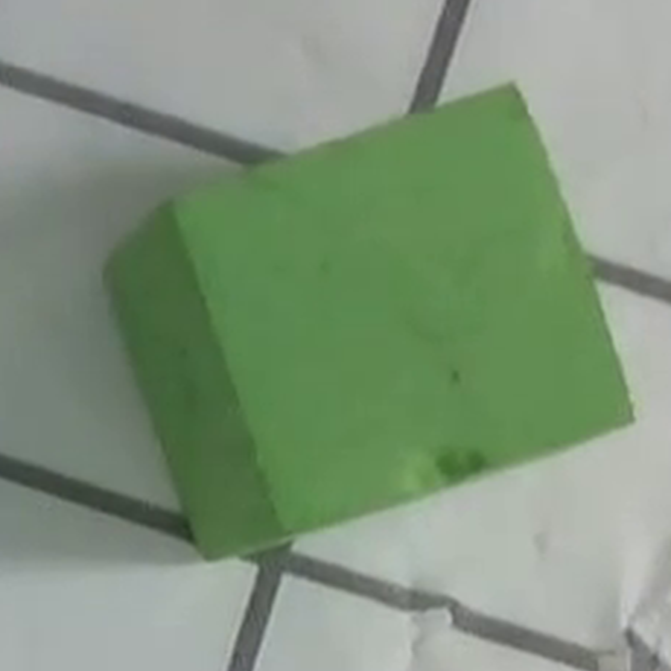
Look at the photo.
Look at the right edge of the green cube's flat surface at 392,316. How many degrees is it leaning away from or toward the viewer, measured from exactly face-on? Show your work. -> Normal (right, down, forward): x=0.26, y=-0.17, z=-0.95
Result: away from the viewer by 17 degrees
